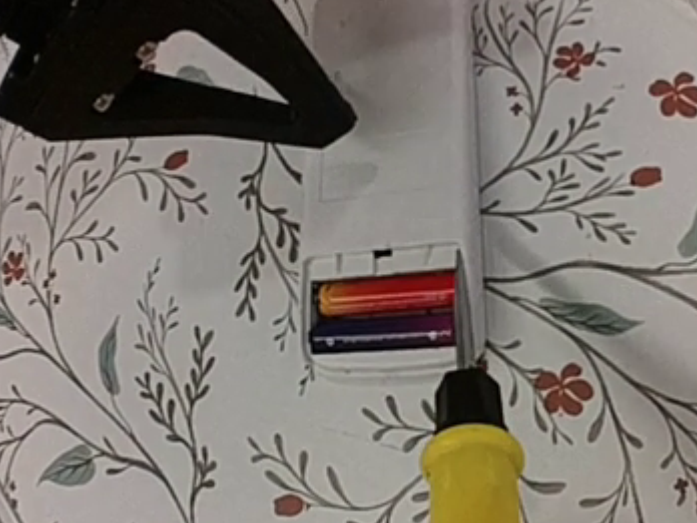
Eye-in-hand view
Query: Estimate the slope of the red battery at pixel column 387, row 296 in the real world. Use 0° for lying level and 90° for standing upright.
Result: 1 degree
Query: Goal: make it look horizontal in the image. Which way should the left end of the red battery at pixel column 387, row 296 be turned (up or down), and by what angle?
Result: turn it up by 5 degrees
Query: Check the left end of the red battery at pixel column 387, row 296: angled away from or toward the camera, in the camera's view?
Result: away
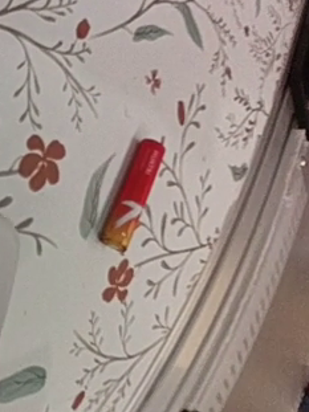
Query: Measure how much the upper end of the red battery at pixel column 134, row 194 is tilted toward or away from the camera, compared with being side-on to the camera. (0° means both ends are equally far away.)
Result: away by 20 degrees
